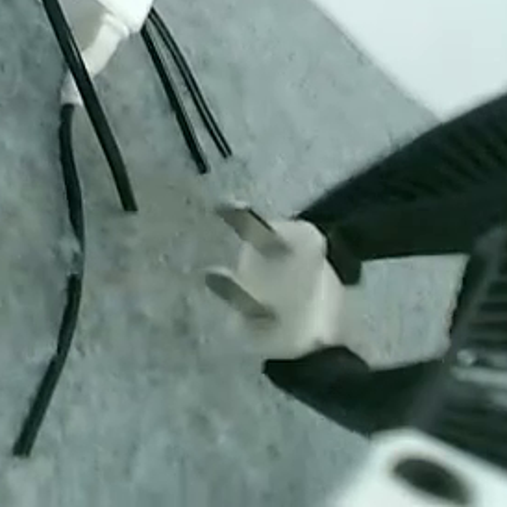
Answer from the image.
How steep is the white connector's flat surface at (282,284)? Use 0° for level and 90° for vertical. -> 70°
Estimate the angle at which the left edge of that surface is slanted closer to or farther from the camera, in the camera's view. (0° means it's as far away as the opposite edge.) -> farther from the camera by 10°
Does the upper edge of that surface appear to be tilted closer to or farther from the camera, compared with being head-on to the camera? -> farther from the camera
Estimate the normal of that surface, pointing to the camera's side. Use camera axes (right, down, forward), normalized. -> [-0.19, -0.41, -0.89]
